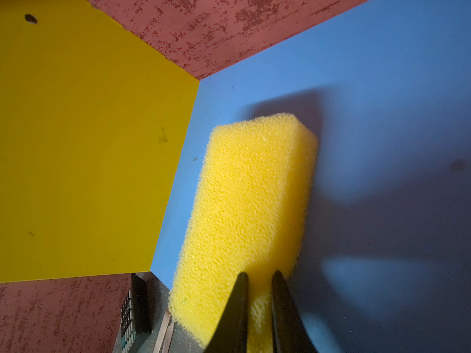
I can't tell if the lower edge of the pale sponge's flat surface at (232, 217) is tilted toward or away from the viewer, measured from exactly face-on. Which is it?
Toward
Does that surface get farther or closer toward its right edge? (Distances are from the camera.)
Closer
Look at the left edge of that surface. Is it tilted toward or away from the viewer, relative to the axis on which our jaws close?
Away
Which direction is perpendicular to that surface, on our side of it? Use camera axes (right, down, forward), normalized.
[-0.68, -0.25, -0.69]
